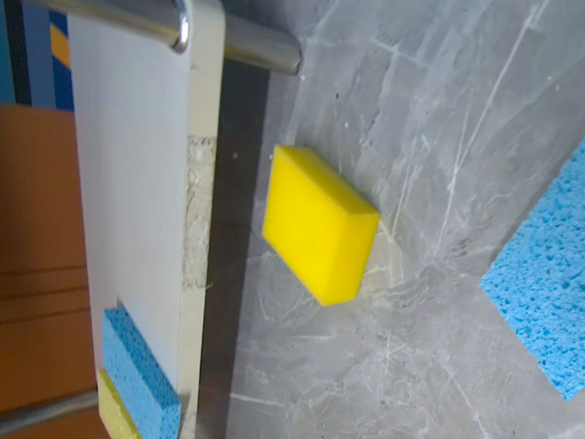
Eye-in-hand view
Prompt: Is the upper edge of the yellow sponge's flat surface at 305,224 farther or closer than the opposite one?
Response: closer

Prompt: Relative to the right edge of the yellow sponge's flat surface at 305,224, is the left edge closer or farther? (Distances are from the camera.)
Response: farther

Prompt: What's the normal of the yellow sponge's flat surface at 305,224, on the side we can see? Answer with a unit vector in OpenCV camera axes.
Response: x=-0.87, y=0.10, z=-0.48

